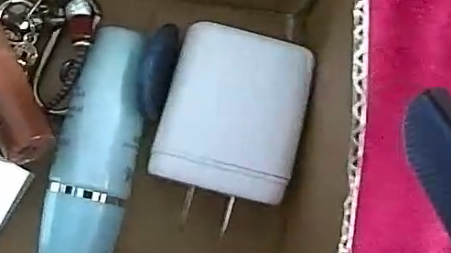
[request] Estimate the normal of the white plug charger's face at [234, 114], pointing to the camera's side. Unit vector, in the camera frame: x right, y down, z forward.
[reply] [0.08, -0.09, -0.99]
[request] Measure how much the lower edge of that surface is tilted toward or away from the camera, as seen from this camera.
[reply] 6° toward the camera
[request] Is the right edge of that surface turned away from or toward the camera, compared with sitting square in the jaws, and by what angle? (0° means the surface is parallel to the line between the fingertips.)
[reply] 0°
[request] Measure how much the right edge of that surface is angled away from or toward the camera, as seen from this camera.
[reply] 5° away from the camera
